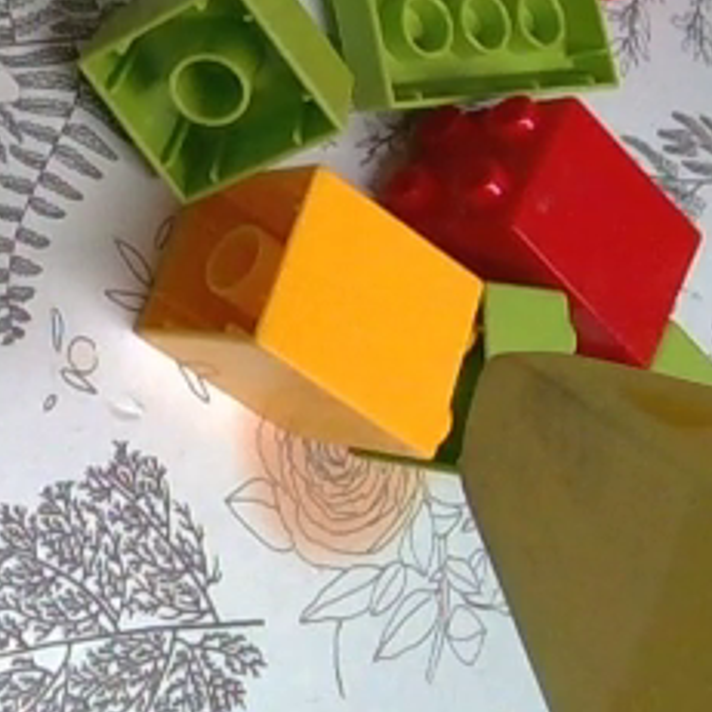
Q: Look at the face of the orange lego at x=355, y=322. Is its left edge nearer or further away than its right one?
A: Nearer.
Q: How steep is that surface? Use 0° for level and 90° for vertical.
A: 1 deg.
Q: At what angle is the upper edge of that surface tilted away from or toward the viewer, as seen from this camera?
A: 0 deg.
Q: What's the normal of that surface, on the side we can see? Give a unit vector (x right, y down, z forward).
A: (0.68, 0.03, -0.73)
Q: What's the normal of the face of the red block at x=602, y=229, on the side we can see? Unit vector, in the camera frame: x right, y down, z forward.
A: (0.68, 0.01, -0.73)
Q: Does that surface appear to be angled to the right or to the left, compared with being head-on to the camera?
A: To the right.
